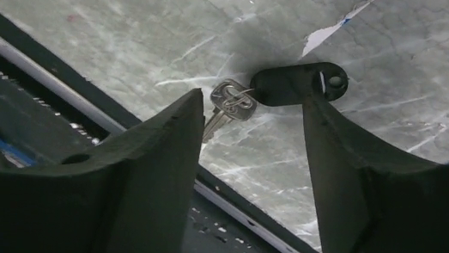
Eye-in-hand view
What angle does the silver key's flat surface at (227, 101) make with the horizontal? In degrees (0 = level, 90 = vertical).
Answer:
2 degrees
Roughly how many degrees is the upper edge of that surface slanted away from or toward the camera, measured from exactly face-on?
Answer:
toward the camera by 37 degrees
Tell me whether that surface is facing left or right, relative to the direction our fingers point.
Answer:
left
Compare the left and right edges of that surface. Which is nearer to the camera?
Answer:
the right edge
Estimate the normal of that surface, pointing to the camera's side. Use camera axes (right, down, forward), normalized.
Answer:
(-0.29, 0.64, -0.71)
